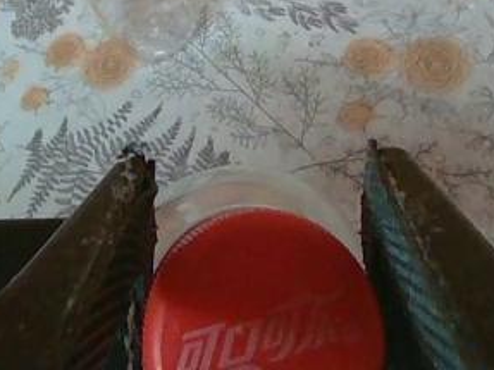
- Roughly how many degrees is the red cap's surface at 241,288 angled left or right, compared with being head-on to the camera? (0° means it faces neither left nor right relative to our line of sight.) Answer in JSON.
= {"direction": "left", "degrees": 2}
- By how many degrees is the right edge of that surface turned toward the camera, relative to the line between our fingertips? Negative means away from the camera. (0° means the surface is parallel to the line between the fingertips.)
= 1
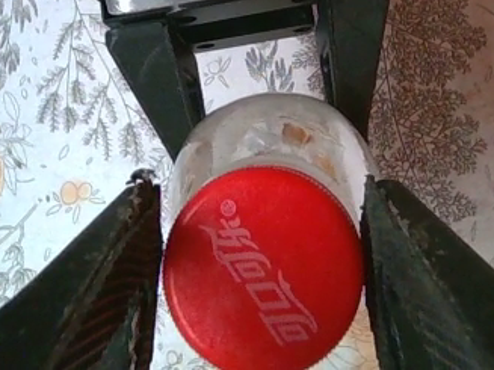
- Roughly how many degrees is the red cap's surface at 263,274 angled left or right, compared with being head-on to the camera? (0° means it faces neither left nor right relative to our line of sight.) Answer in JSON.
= {"direction": "left", "degrees": 1}
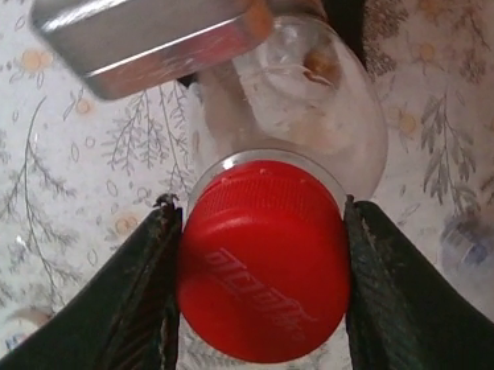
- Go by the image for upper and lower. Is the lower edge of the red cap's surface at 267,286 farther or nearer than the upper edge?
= farther
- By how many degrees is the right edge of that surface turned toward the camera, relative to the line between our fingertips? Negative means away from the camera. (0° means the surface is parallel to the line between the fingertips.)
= 6
